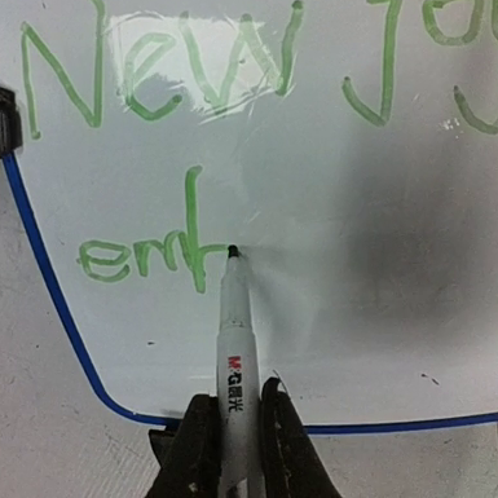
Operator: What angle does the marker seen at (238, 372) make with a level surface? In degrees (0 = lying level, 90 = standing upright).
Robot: 31°.
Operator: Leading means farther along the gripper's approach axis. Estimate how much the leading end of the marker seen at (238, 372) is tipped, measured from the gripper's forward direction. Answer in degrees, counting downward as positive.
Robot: 1
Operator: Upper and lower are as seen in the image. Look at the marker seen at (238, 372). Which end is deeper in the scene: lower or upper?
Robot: The upper end.
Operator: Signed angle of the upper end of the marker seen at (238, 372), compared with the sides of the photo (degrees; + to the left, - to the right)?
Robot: 2
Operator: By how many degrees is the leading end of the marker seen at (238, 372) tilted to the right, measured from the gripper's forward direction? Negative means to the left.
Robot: -1
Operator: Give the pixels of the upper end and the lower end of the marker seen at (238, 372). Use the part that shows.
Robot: (233, 246) and (242, 497)
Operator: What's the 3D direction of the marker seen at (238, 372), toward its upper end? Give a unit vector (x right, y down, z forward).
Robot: (-0.05, -0.55, 0.84)
